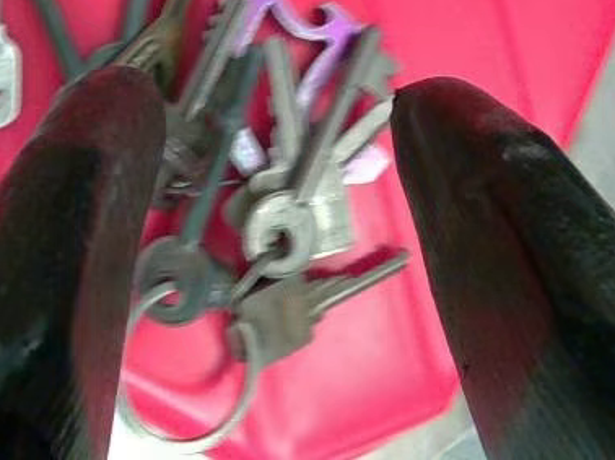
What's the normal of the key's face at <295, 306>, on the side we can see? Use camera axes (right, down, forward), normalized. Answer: (0.50, 0.22, -0.84)
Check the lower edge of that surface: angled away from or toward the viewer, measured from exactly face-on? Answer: away
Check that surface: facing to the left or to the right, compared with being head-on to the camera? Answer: right
